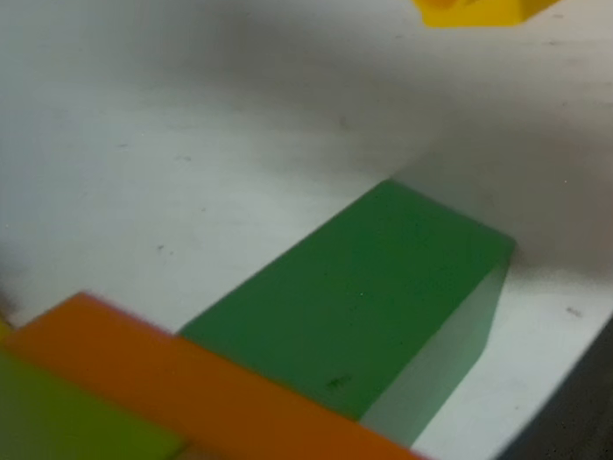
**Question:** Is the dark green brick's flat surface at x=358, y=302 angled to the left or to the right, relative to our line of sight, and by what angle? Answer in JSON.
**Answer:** {"direction": "left", "degrees": 5}

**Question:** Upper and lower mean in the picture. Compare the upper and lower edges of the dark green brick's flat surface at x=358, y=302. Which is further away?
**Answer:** upper

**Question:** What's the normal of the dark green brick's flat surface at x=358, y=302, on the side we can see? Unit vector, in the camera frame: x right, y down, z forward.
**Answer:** x=-0.09, y=-0.65, z=-0.76

